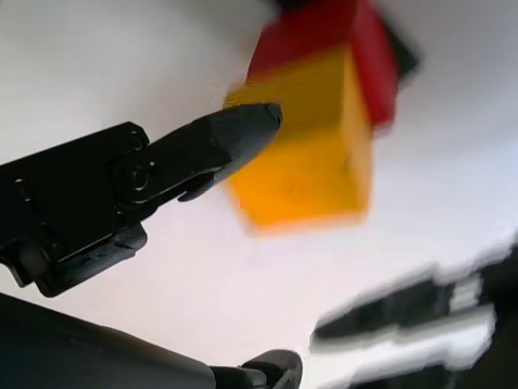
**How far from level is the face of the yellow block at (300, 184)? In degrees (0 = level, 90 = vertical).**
0 degrees

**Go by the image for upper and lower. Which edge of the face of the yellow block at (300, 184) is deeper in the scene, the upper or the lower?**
the lower edge

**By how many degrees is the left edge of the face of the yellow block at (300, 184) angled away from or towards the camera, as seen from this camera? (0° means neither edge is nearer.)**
9 degrees away from the camera

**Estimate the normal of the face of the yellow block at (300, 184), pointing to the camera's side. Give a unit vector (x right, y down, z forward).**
[-0.17, 0.71, -0.68]

